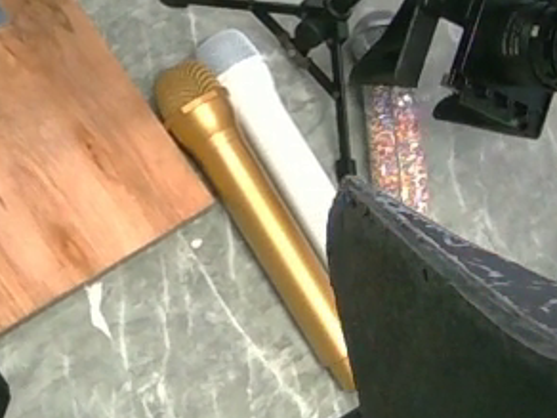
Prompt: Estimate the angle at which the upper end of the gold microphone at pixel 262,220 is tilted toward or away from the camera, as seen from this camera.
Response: 1 deg toward

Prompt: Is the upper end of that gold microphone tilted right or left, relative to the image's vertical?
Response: Left

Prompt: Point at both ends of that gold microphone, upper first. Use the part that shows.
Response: 173,66 and 359,387

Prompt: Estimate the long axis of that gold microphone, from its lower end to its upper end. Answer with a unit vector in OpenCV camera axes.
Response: [-0.50, -0.87, -0.02]

